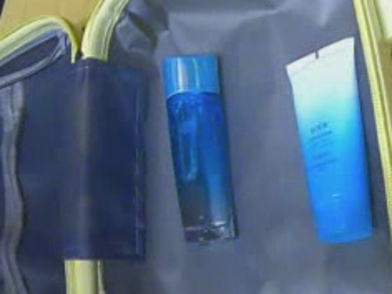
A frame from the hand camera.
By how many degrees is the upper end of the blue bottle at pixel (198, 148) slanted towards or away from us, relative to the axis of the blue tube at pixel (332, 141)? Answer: towards by 8 degrees
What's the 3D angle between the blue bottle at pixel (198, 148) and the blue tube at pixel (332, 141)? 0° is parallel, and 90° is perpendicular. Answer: 9 degrees
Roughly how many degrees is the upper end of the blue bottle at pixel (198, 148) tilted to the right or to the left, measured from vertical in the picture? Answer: left by 7 degrees
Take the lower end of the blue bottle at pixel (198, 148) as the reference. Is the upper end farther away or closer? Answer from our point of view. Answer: farther away
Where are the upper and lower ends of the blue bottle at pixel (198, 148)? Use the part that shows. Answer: (189, 55) and (211, 241)
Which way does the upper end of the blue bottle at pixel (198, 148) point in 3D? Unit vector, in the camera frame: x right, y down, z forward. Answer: (-0.10, -0.97, 0.24)
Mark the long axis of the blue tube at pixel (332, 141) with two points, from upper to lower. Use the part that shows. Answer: (316, 41) and (348, 242)
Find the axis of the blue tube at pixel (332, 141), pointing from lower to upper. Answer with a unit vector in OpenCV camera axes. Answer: (-0.02, -0.93, 0.37)
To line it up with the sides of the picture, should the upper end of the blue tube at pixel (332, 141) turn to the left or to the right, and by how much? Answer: turn it right by 9 degrees
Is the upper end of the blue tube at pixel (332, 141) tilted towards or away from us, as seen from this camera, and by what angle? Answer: away by 23 degrees
